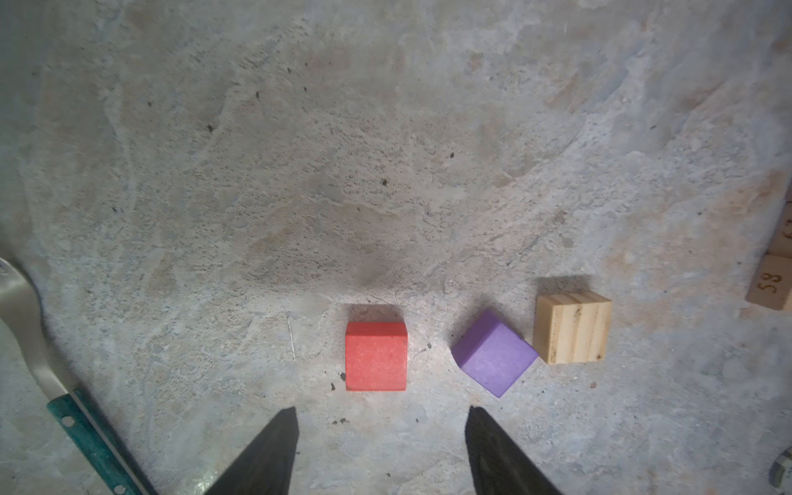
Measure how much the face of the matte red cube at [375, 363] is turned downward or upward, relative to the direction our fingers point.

13° up

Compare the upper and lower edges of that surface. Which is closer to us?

Upper

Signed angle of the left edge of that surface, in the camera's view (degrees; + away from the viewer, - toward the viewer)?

0

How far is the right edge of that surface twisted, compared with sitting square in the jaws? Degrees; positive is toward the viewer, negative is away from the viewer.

-1

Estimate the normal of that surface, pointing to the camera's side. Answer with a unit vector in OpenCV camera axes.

(0.07, 0.18, -0.98)

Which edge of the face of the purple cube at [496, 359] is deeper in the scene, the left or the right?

Right

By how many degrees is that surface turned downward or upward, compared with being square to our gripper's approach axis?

13° up

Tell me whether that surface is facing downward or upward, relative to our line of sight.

Down

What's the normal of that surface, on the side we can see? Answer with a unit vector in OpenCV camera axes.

(0.08, 0.18, -0.98)

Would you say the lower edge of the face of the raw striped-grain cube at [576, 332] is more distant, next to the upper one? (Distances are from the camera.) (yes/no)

Yes

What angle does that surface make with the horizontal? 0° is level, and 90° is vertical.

1°

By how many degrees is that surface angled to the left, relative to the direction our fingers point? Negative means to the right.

0

